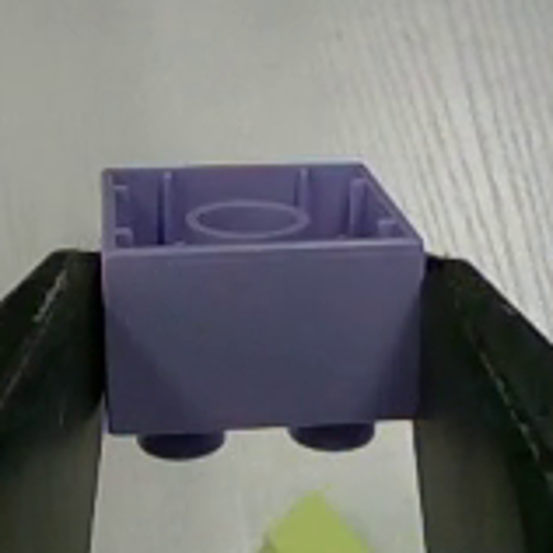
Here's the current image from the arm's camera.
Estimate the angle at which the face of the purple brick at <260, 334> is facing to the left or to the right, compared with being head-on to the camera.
Right by 6°.
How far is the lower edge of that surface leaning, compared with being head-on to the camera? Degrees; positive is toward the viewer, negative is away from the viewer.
-21
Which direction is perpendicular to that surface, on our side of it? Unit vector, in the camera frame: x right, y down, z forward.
x=0.11, y=0.31, z=-0.94
